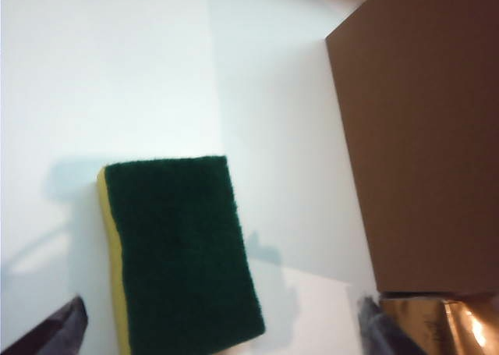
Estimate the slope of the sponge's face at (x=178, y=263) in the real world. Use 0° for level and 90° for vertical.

1°

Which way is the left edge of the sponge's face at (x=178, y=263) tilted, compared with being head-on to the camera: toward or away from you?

toward me

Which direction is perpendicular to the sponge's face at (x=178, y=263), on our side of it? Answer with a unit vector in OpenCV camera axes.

[0.51, -0.27, -0.82]

